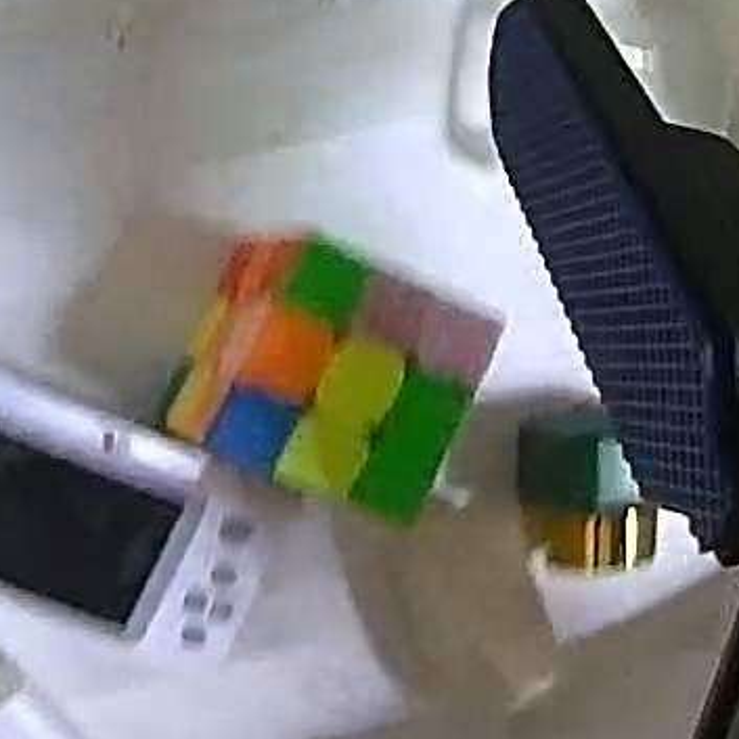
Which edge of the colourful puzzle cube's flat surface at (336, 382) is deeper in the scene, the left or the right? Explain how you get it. Normal (right, down, forward): [0.36, 0.07, -0.93]
Result: The right edge
